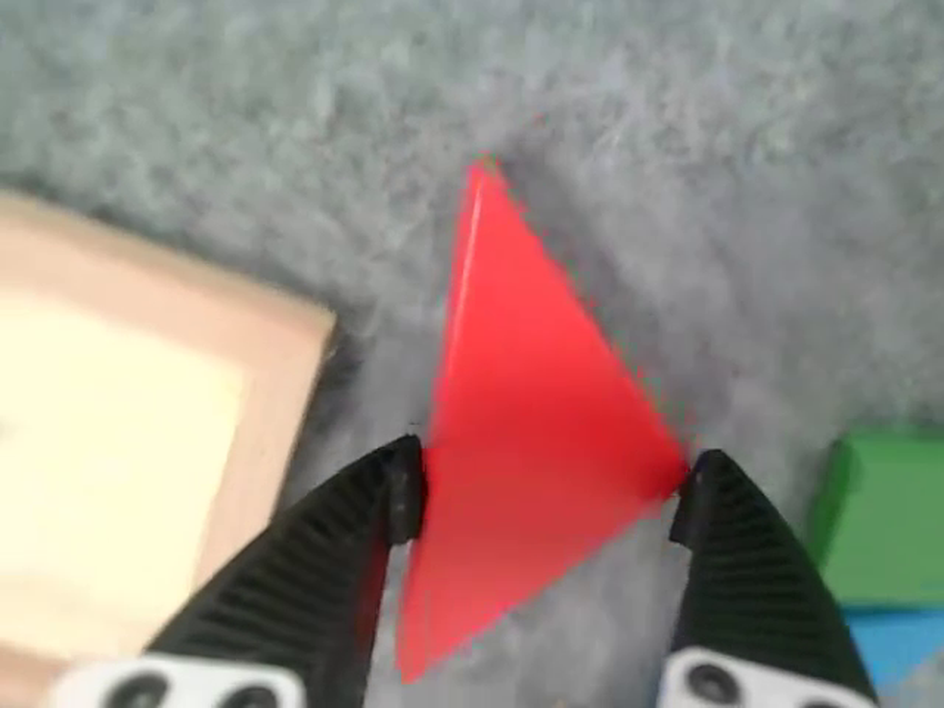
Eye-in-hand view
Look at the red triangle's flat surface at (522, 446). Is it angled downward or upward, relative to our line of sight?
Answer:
downward
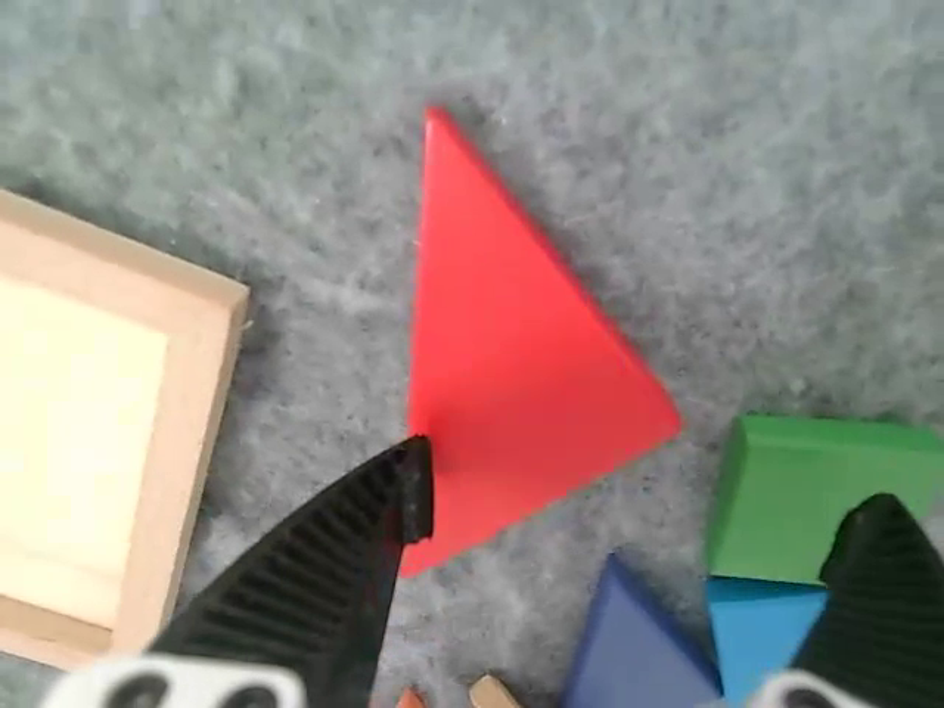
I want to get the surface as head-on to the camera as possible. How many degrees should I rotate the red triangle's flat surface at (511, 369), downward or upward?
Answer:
turn it upward by 31°
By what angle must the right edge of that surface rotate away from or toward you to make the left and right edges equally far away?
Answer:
turn it away from me by 5°
